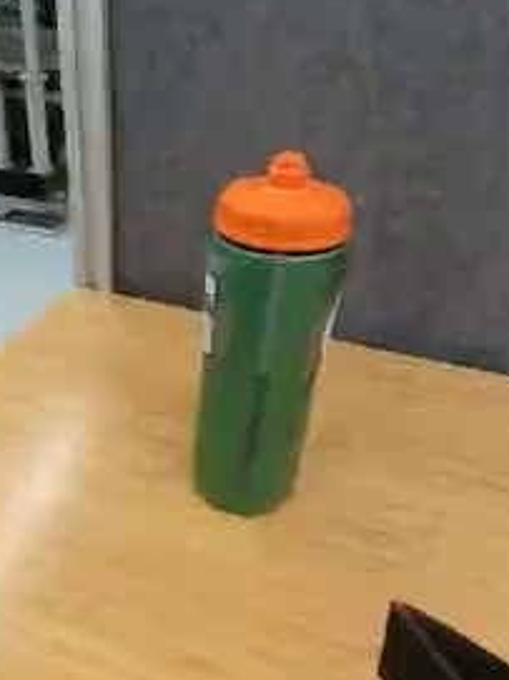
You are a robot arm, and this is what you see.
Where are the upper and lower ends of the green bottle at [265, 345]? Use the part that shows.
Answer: [295, 153] and [238, 513]
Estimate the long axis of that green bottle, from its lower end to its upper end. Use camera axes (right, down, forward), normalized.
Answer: x=0.11, y=-0.89, z=-0.45
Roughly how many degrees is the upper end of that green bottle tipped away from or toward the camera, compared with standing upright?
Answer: 1 degree away.
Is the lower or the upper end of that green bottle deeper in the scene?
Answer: Lower.
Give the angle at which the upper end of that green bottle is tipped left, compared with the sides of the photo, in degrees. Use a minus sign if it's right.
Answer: -9
